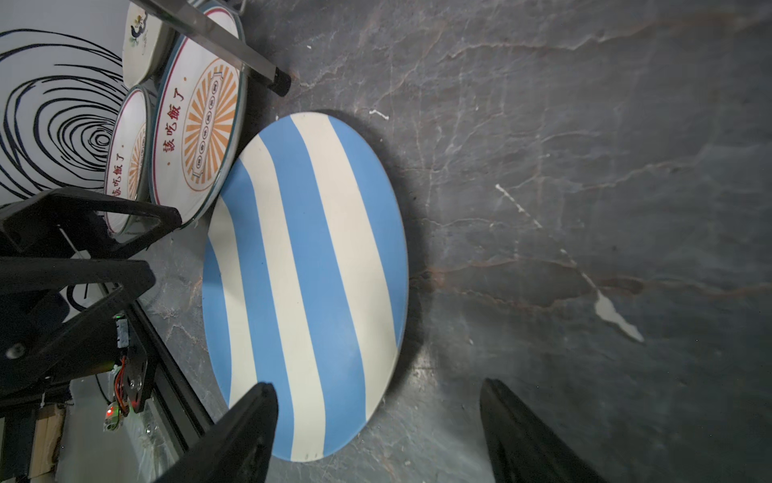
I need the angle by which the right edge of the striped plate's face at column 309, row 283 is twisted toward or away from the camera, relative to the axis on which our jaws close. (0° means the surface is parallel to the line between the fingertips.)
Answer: toward the camera by 35°
